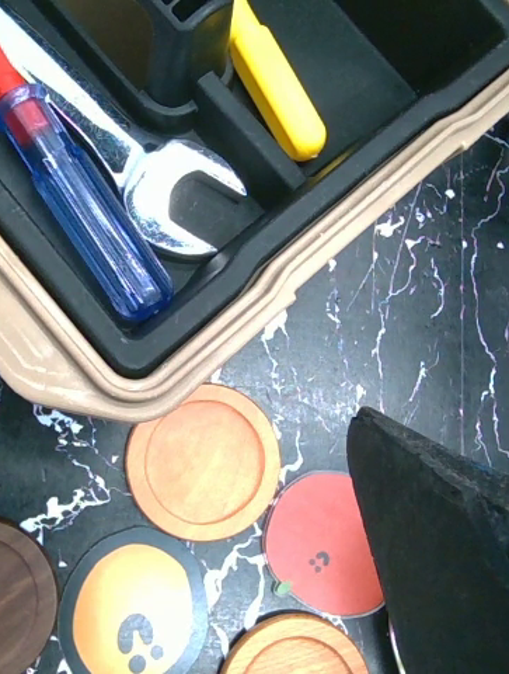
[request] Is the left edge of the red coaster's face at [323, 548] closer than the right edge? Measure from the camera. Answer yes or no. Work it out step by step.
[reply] Normal (right, down, forward): x=0.27, y=-0.18, z=-0.95
Result: yes
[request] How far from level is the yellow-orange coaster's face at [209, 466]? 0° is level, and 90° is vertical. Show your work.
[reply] Normal (right, down, forward): x=0.28, y=-0.18, z=-0.94
Up: x=0.27, y=-0.18, z=-0.95
Result: 1°
